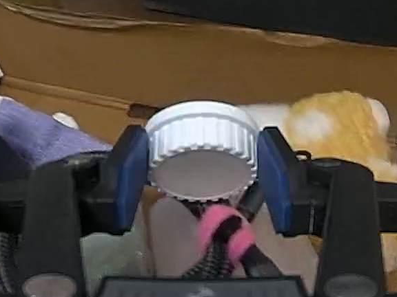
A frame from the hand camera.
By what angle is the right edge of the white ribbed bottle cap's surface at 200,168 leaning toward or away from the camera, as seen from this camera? away by 3°
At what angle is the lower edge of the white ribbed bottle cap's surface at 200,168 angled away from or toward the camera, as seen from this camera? away by 45°
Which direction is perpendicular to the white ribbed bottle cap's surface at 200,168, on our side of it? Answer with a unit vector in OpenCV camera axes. x=0.04, y=0.68, z=-0.73
